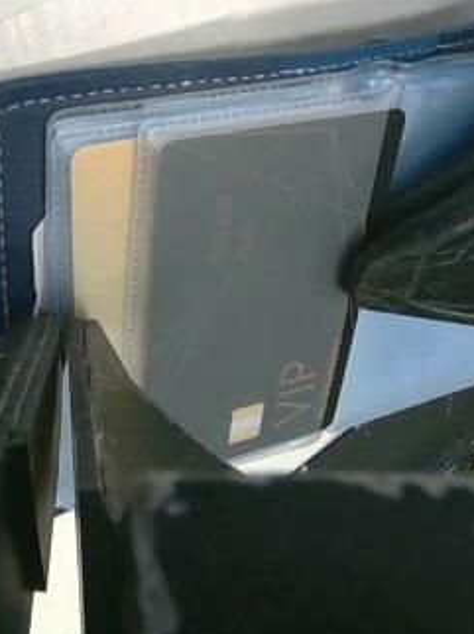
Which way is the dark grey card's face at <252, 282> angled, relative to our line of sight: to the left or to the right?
right
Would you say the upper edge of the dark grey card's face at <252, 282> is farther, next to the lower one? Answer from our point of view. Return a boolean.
false
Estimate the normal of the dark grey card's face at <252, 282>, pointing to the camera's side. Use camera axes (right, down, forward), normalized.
[0.53, 0.54, -0.66]
